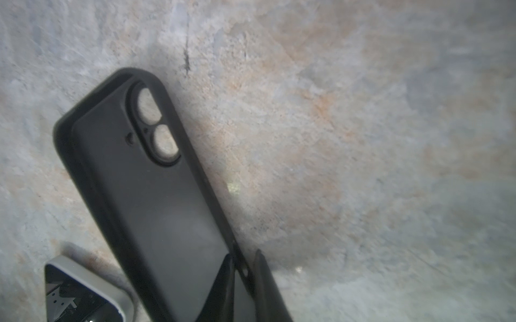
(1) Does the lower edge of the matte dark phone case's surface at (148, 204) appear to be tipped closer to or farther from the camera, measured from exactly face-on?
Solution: Farther.
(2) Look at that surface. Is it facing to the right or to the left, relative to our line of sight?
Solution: Left.
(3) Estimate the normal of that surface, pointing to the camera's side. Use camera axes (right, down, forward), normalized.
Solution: (-0.16, 0.23, -0.96)
